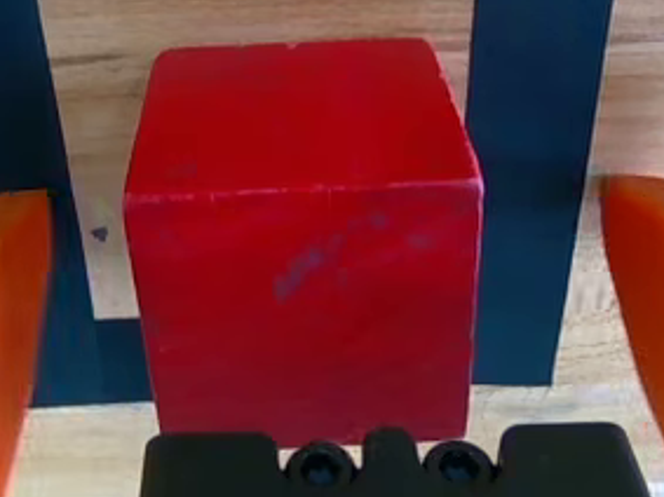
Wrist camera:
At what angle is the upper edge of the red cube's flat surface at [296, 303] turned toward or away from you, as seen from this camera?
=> Toward me by 38 degrees.
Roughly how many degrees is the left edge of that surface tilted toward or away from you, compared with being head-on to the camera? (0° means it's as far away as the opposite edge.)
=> Toward me by 2 degrees.
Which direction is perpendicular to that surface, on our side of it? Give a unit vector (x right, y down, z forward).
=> (0.06, 0.57, -0.82)
